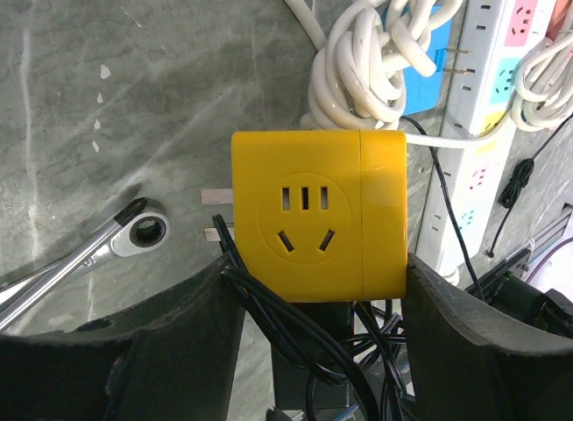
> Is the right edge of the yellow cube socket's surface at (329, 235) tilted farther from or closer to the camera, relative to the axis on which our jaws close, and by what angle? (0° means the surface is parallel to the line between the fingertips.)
2° farther from the camera
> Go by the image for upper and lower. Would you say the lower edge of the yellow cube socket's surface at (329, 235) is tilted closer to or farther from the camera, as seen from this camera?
farther from the camera
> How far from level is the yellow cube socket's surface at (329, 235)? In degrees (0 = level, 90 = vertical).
46°
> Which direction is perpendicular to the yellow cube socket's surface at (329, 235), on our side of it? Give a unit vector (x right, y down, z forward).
(-0.11, 0.11, -0.99)
